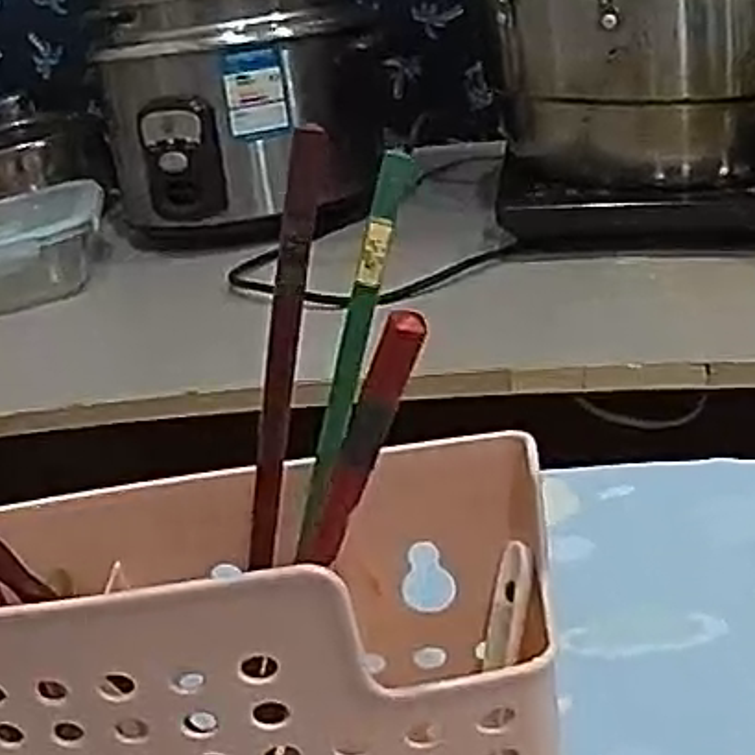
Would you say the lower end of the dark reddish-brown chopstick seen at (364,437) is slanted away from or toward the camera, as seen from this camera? Away
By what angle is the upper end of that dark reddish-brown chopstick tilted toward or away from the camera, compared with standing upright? 18° toward
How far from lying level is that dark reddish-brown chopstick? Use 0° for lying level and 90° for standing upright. 61°
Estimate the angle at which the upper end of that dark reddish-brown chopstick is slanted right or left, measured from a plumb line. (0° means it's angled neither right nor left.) 24° right
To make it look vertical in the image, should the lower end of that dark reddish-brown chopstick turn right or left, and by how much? Turn it 20° right
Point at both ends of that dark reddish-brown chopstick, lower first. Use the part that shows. (317,566) and (412,309)
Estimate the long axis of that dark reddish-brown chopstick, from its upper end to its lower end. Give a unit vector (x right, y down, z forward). (-0.28, 0.77, 0.57)
